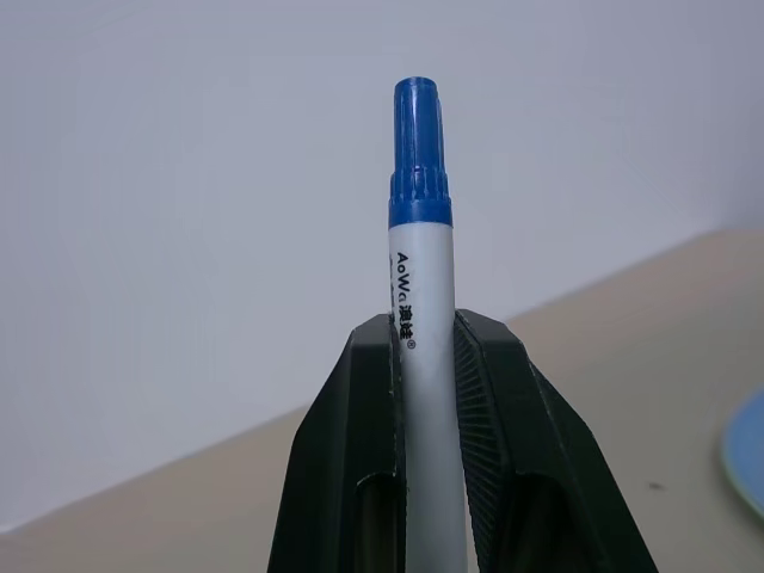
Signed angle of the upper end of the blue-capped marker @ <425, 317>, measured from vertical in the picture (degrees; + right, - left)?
-3
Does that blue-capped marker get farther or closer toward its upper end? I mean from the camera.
farther
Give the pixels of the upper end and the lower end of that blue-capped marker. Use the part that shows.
<413, 77> and <437, 572>
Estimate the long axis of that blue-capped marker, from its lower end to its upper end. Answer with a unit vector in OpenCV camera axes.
[-0.03, -0.98, 0.18]
